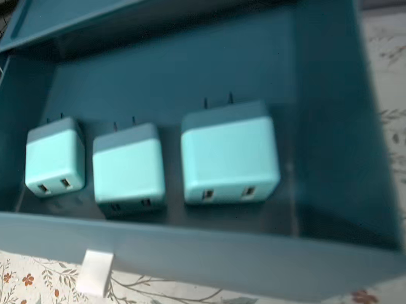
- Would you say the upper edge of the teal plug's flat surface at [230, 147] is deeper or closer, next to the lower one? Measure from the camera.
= deeper
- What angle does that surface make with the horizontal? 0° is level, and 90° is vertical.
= 8 degrees
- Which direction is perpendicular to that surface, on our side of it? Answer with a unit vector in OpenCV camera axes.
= x=0.06, y=-0.52, z=-0.85
